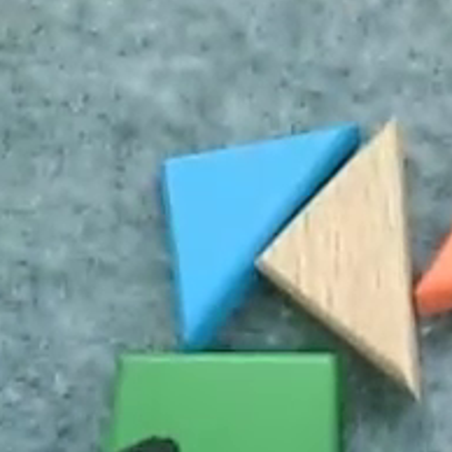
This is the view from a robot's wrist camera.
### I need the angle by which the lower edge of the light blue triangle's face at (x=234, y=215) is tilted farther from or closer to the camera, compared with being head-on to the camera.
27 degrees closer.

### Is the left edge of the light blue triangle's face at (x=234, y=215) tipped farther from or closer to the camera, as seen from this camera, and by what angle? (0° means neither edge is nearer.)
11 degrees farther.

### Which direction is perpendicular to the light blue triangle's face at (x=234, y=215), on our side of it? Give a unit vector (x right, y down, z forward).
(-0.18, -0.44, -0.88)

